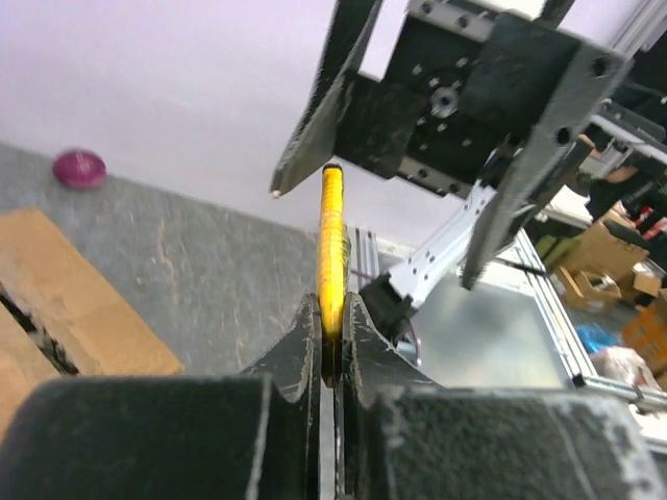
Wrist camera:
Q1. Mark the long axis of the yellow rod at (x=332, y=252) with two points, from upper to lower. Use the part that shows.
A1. (x=334, y=165) and (x=330, y=340)

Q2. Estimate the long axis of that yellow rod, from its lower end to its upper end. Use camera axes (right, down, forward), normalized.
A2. (0.01, -0.67, 0.74)

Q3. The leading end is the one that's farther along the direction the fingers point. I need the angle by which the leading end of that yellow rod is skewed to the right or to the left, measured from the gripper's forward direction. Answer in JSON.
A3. {"direction": "none", "degrees": 0}

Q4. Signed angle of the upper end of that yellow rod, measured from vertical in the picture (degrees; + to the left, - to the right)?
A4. -1

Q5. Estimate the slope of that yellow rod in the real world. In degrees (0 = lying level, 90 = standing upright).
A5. 0 deg

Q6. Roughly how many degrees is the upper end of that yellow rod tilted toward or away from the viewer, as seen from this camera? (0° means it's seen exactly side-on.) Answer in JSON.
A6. {"direction": "away", "degrees": 50}

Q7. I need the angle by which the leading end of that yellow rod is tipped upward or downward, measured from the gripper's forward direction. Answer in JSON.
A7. {"direction": "down", "degrees": 7}

